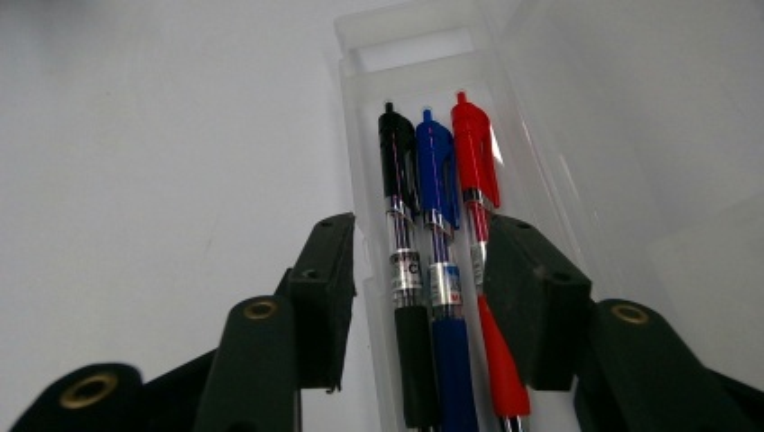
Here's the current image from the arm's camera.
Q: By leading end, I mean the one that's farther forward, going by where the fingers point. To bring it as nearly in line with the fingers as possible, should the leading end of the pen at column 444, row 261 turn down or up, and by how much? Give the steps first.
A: Ends: upper column 431, row 108; lower column 458, row 431
Axis, lower to upper (right, down, forward): (-0.01, -0.89, 0.45)
Fingers: (-0.01, -0.31, 0.95)
Result: Turn it 45° down
